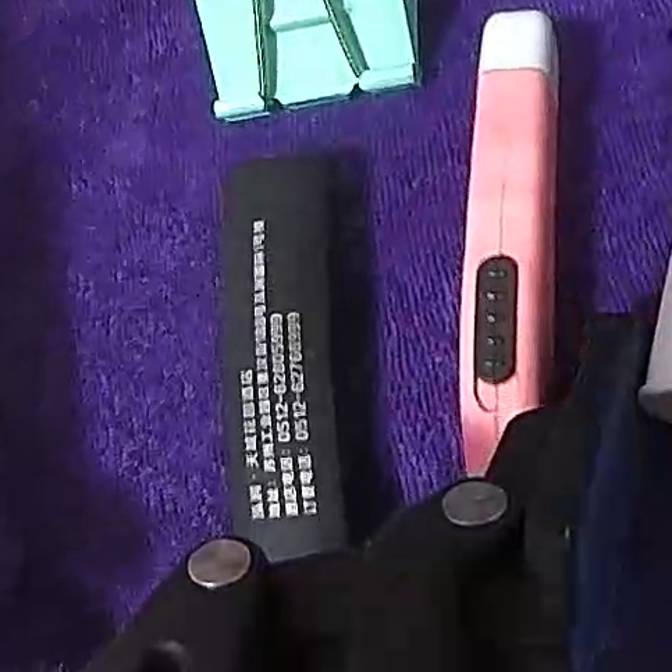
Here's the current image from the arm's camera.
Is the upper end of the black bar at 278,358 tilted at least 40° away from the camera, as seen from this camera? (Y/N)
N
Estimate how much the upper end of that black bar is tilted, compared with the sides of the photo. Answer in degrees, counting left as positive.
2
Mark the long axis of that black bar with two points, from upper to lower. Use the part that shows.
279,155 and 296,559
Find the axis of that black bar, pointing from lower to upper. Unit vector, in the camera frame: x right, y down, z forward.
x=-0.03, y=-0.95, z=0.31
